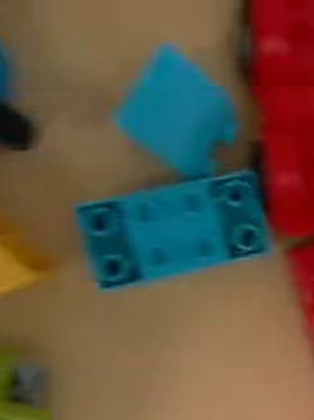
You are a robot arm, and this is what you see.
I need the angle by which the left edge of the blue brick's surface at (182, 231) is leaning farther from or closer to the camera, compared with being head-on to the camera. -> 1° farther from the camera
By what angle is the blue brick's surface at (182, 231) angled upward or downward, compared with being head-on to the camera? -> 0°
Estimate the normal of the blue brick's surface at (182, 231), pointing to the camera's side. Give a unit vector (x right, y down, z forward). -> (-0.06, -0.03, -1.00)
